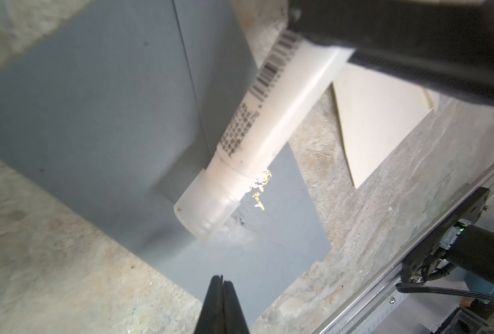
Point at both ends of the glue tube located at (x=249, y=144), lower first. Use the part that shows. (x=192, y=233) and (x=322, y=29)
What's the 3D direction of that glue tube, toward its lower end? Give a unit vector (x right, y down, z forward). [-0.55, 0.77, 0.32]
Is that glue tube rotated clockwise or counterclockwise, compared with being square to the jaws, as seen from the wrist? CW
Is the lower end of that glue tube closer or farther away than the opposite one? Farther away
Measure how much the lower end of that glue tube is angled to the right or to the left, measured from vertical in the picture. 32 degrees left
